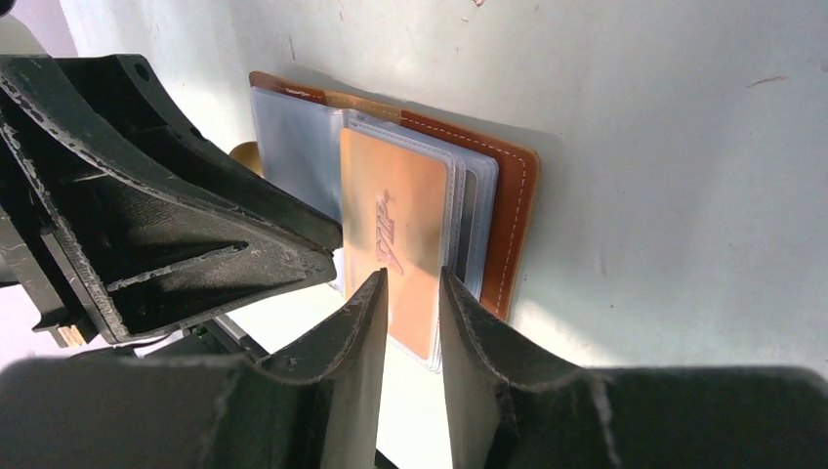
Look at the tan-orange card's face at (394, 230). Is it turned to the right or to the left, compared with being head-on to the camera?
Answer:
To the left.
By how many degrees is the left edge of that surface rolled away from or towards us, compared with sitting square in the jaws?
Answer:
44° away from us.
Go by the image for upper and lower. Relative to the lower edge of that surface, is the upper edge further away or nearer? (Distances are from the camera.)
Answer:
Nearer.
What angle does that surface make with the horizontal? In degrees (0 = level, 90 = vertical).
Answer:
1°.
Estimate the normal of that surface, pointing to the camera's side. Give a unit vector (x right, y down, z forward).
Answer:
(-0.70, 0.33, -0.63)
